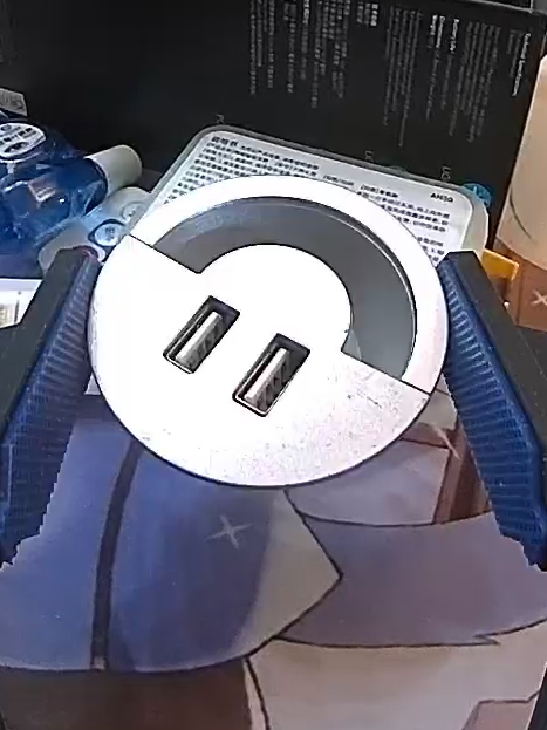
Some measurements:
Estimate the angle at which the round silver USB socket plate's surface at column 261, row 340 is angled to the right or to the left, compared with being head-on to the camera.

0°

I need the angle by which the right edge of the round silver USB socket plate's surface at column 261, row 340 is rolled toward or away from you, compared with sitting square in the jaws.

0°

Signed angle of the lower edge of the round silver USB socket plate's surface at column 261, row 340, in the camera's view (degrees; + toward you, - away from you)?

29

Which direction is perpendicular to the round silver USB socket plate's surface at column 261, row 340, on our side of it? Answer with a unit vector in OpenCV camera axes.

x=0.01, y=-0.45, z=-0.89

